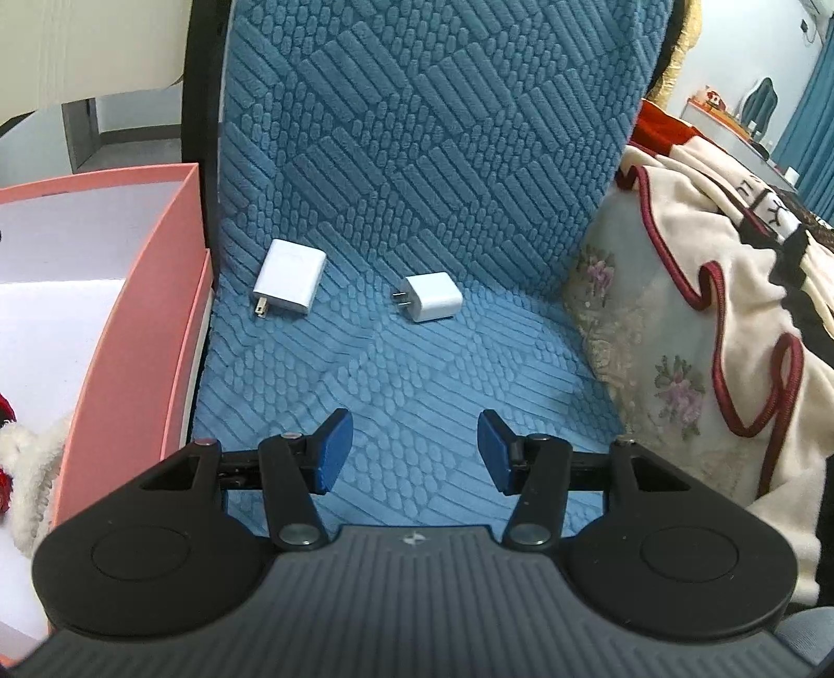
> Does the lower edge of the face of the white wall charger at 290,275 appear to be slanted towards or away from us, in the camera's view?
towards
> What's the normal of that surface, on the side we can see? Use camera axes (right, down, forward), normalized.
x=0.30, y=-0.24, z=-0.92
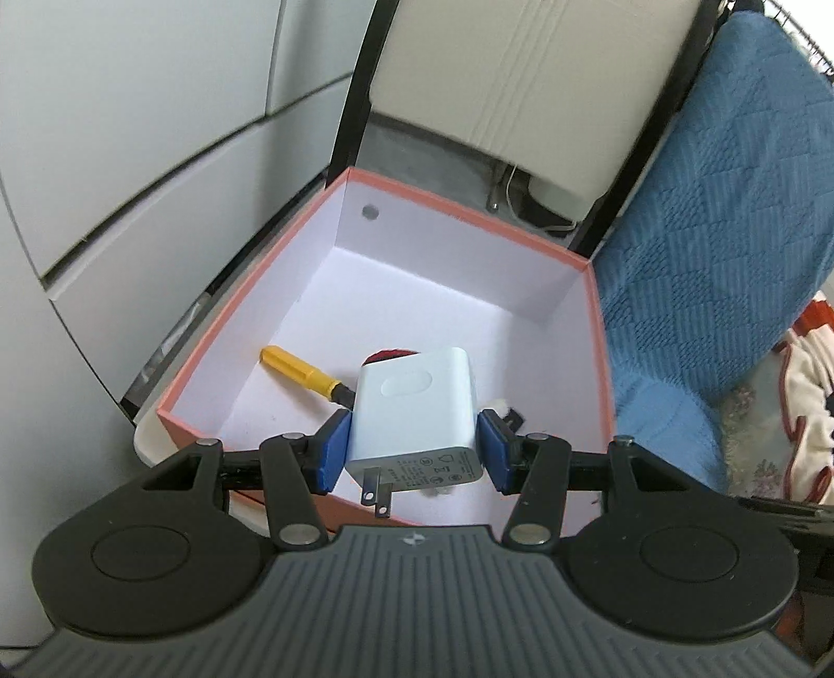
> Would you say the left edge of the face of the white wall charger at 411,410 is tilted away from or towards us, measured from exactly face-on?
away
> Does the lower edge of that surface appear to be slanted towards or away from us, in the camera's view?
towards
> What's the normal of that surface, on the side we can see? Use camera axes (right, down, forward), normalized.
x=-0.20, y=-0.63, z=-0.75
